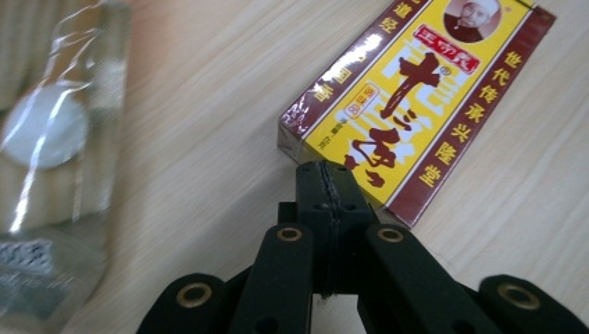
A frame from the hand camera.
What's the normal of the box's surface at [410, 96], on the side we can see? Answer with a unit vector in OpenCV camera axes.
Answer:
x=0.05, y=-0.27, z=-0.96
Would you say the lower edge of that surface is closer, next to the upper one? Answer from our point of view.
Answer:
yes
